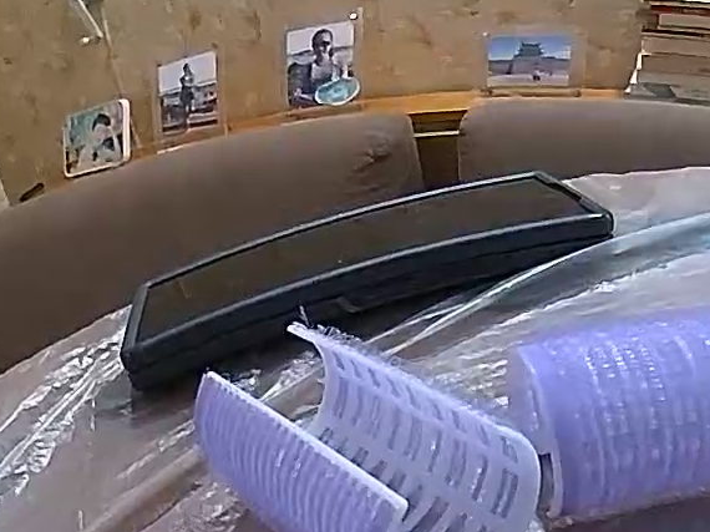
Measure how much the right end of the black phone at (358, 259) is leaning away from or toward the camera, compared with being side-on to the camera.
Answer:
9 degrees away from the camera
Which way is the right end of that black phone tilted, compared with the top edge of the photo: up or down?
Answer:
Up
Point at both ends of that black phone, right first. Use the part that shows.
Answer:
(609, 204) and (119, 352)
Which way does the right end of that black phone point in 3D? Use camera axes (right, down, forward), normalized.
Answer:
[0.95, -0.28, 0.14]
